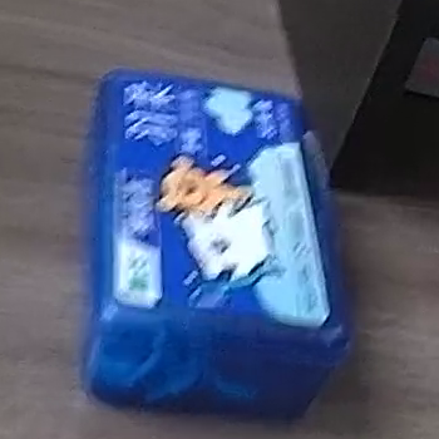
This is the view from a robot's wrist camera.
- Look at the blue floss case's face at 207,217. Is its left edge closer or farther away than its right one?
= closer
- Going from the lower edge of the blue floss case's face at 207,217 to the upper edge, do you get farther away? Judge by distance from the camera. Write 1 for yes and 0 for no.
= 1
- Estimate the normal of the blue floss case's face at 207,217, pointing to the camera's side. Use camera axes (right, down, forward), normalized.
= x=0.26, y=-0.67, z=-0.69
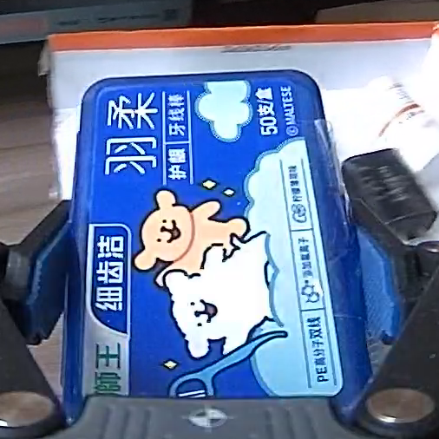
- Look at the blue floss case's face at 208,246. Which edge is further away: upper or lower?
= the upper edge
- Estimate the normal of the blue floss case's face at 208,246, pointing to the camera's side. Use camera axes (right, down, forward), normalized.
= x=0.00, y=-0.46, z=-0.89
